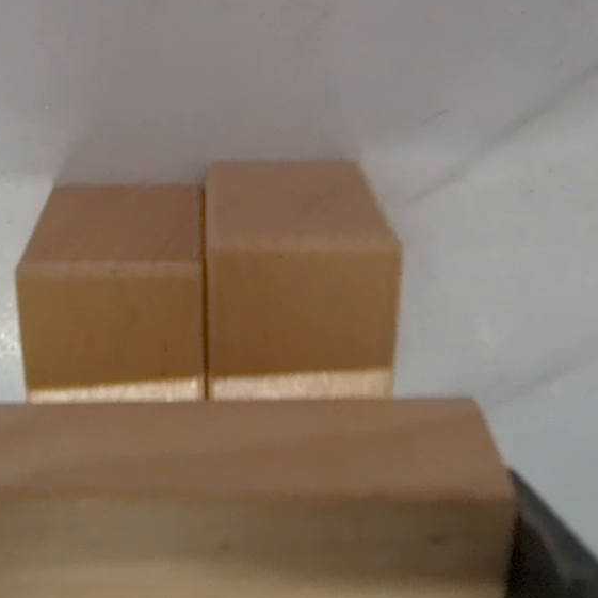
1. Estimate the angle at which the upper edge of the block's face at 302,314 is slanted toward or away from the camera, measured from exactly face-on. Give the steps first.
Normal (right, down, forward): [0.12, 0.51, -0.85]
Result: toward by 32 deg
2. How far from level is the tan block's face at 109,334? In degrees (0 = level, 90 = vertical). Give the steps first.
Normal (right, down, forward): [0.11, 0.51, -0.85]
Up: [0.11, 0.53, -0.84]
Result: 1 deg
